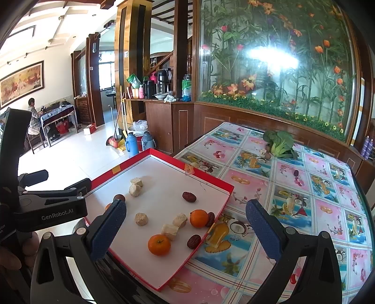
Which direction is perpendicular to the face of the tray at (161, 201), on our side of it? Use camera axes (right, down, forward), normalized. (0.07, -0.85, -0.52)
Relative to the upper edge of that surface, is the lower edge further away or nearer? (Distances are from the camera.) Nearer
